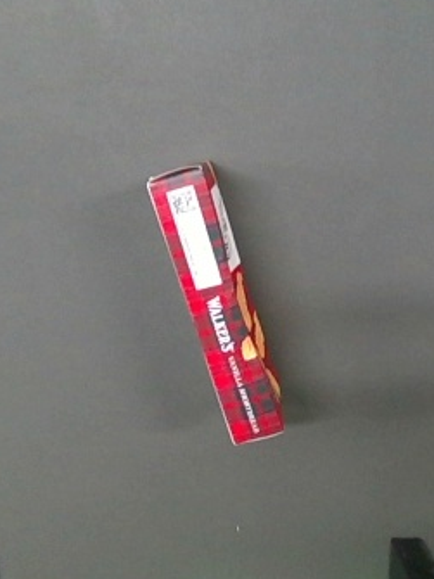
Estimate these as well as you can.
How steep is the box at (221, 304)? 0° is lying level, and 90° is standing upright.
7 degrees
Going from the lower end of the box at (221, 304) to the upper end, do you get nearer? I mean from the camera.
Yep
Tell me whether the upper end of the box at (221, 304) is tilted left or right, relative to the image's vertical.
Left
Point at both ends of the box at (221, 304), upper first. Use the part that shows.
(178, 169) and (264, 438)
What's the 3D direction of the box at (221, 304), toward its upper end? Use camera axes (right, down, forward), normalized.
(-0.29, -0.89, -0.34)
